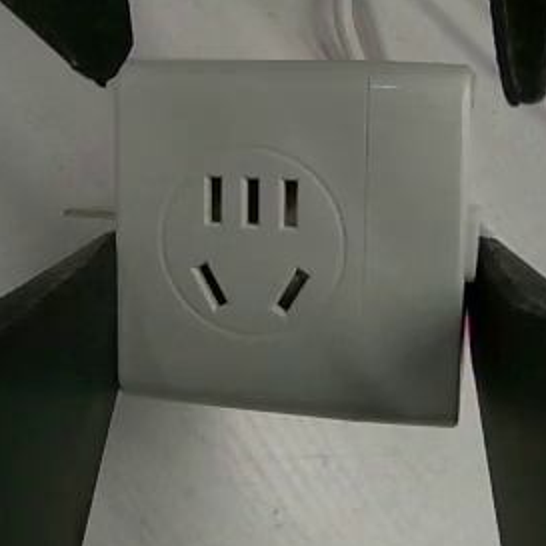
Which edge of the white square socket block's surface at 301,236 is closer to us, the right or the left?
right
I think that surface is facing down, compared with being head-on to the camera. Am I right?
yep
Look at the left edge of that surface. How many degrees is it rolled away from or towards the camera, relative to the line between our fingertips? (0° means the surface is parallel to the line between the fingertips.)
8° away
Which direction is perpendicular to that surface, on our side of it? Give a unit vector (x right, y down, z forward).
[-0.22, 0.19, -0.96]
